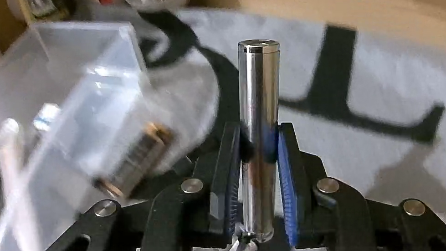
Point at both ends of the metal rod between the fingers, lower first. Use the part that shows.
x=257, y=242 and x=259, y=39
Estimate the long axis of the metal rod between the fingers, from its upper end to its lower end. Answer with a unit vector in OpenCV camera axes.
(0.02, 0.94, 0.35)
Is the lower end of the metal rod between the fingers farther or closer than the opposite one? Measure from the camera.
farther
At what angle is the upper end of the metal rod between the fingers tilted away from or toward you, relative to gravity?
away from me by 33 deg
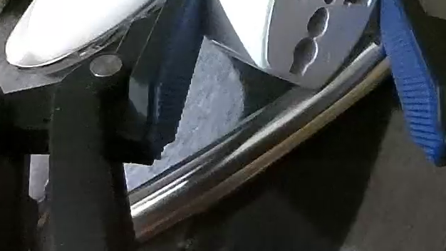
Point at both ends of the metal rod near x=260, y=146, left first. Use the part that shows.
x=125, y=223 and x=387, y=52
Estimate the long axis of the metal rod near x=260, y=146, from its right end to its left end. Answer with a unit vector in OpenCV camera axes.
(-0.81, 0.56, 0.16)
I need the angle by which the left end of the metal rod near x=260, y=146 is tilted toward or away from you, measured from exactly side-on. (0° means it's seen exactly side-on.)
away from me by 8 deg
